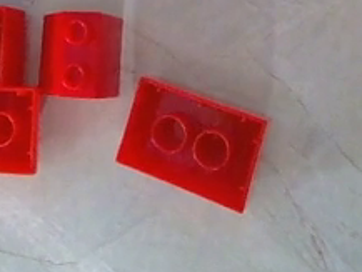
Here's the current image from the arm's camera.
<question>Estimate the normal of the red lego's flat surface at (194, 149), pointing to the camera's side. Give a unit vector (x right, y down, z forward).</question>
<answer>[-0.19, -0.01, -0.98]</answer>
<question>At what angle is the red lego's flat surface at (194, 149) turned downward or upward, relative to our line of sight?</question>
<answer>downward by 1 degree</answer>
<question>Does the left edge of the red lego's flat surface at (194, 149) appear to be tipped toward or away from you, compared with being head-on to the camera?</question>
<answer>away from me</answer>
